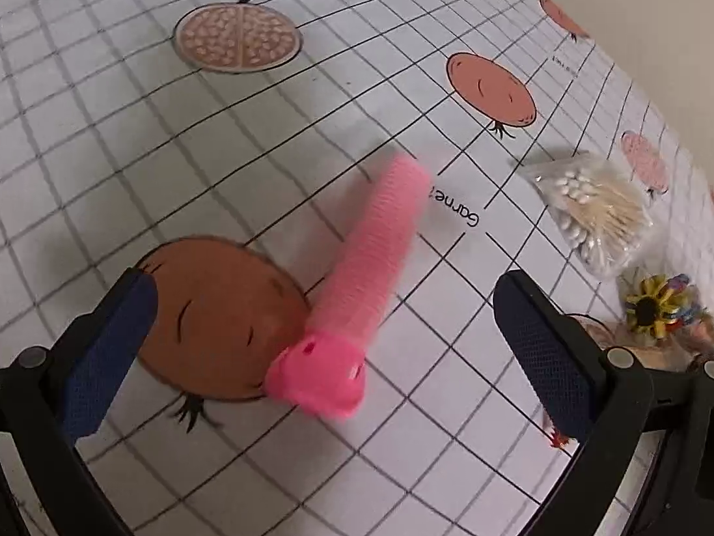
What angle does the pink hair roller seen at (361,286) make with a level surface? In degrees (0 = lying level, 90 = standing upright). 3 deg
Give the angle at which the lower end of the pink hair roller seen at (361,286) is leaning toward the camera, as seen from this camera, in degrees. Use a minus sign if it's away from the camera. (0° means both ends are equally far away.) 28
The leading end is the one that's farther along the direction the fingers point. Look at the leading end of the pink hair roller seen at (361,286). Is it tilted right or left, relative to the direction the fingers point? right
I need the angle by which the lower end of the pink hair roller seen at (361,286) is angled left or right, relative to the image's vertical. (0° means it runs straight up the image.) left by 22 deg
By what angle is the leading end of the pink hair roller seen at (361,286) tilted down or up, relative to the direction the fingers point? up by 33 deg
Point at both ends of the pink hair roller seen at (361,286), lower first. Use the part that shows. (307,412) and (409,156)
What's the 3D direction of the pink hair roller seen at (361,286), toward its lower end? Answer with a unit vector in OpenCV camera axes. (-0.33, 0.83, -0.45)
